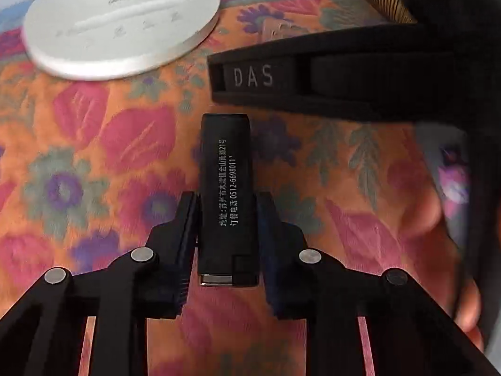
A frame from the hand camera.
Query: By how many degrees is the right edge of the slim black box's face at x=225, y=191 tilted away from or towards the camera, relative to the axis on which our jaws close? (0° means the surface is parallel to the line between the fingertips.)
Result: 0 deg.
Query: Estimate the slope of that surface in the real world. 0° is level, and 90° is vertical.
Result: 5 deg.
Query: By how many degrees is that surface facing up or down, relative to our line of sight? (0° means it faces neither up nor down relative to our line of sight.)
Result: Up by 23 deg.
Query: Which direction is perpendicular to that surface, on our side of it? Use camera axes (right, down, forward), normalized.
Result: (0.10, -0.40, -0.91)
